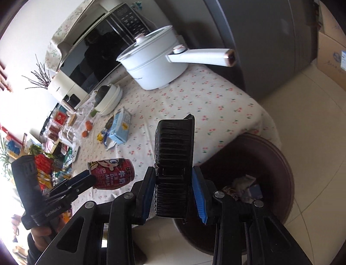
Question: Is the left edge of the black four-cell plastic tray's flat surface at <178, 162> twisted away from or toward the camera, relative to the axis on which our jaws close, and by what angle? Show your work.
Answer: Normal (right, down, forward): x=-0.02, y=-0.10, z=-0.99
Line between the fingertips: x=1.00, y=0.00, z=0.00
Result: away from the camera by 1 deg

